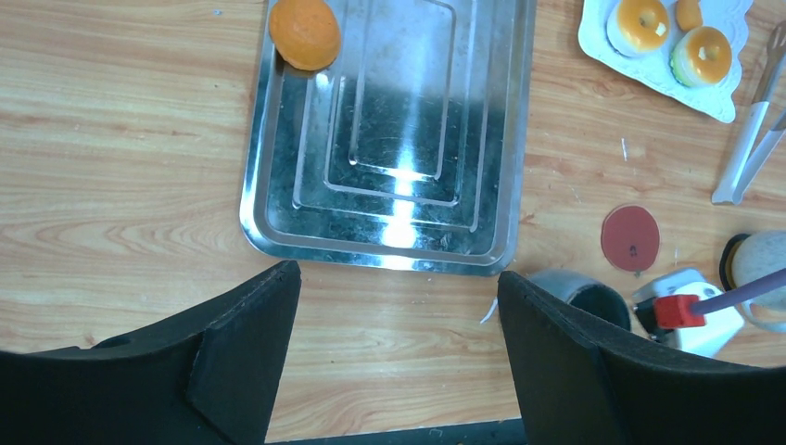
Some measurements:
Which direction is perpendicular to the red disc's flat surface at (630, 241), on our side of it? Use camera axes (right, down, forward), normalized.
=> (0.29, -0.05, -0.96)
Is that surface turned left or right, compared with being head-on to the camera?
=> Right.
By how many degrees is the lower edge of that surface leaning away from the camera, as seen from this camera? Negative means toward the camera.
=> -1
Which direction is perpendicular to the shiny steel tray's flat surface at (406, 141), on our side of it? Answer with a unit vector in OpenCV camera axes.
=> (0.29, -0.04, -0.96)
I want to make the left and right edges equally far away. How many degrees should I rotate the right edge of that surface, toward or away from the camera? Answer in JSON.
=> {"turn": "toward", "degrees": 19}
